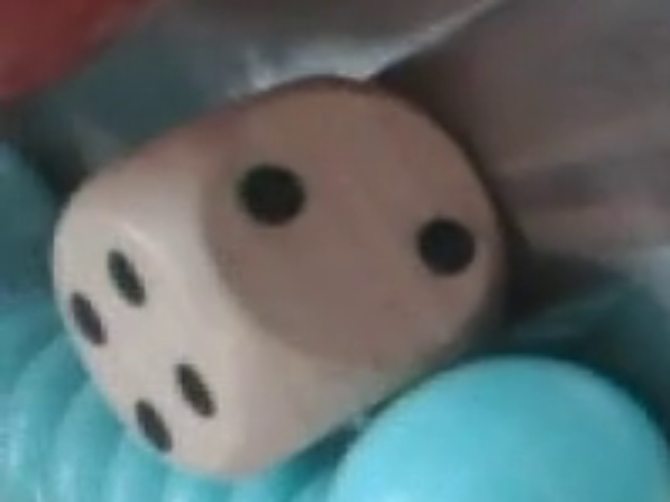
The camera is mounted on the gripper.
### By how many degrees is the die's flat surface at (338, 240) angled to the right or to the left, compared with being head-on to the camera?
Right by 21°

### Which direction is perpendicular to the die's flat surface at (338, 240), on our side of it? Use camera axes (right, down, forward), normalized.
x=0.35, y=-0.17, z=-0.92

